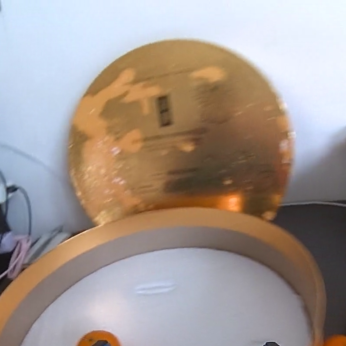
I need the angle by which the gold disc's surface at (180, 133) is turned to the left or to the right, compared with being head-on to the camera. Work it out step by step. Normal (right, down, forward): x=-0.26, y=0.07, z=-0.96
Result: to the left by 14 degrees
